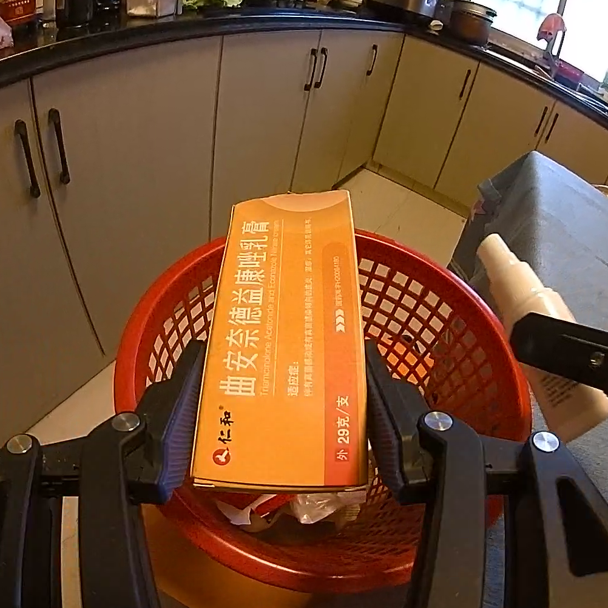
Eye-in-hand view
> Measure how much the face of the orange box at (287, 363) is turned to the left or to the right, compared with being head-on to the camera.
left by 2°
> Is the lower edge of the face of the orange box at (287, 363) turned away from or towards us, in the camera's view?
towards
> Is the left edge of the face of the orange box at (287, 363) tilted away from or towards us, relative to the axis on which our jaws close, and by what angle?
away by 4°
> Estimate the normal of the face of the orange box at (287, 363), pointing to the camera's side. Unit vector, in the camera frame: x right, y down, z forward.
(0.00, -0.53, -0.85)
